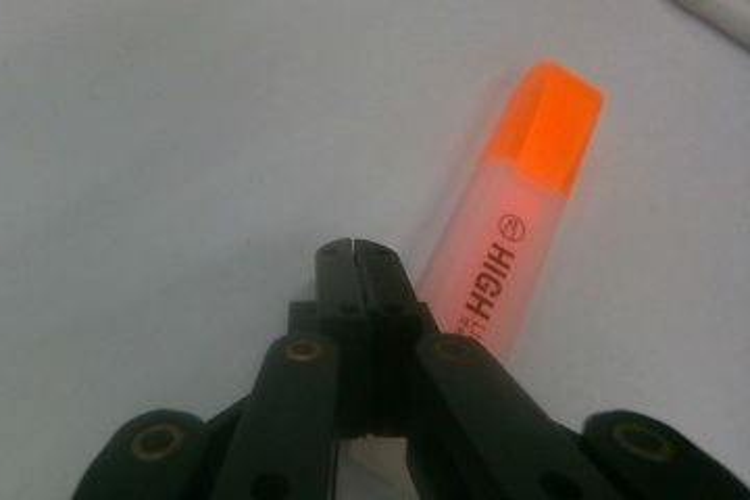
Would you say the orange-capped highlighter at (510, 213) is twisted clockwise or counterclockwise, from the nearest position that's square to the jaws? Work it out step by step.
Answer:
Ends: upper (572, 67); lower (455, 341)
Axis, lower to upper (right, down, forward): [0.42, -0.87, 0.27]
Fingers: [-0.14, -0.30, 0.94]
Result: CW
